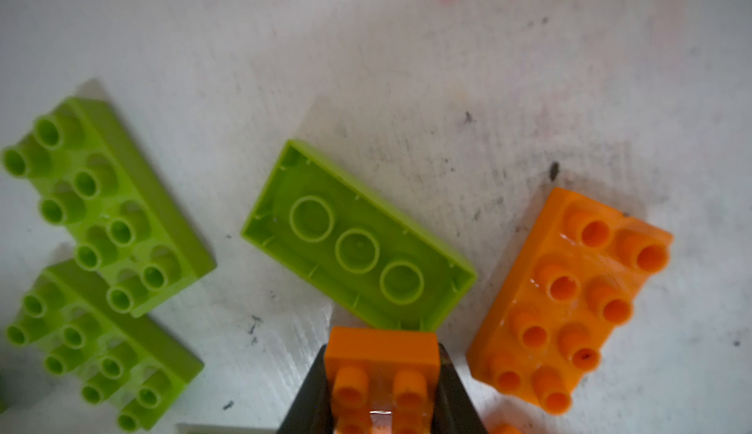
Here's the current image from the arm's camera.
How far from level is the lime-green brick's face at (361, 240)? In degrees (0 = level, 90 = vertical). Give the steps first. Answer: Normal (right, down, forward): x=-0.14, y=0.24, z=-0.96
Up: x=-0.09, y=0.21, z=-0.97
Result: 3°
